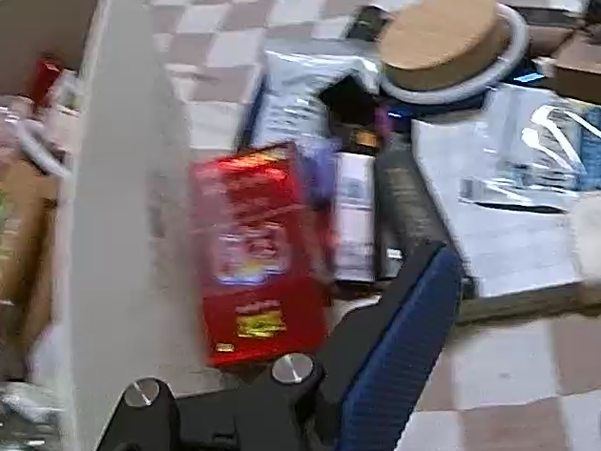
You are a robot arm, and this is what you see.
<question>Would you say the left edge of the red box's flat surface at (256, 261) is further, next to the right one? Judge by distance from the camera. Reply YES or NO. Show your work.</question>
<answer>Normal (right, down, forward): (-0.32, -0.33, -0.89)
Result: YES</answer>
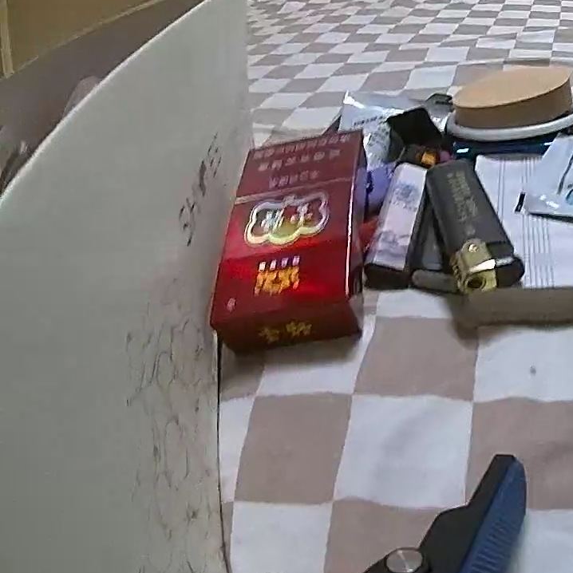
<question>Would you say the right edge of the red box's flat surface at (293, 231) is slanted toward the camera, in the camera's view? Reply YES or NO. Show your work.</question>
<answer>Normal (right, down, forward): (-0.33, -0.54, -0.77)
Result: YES</answer>
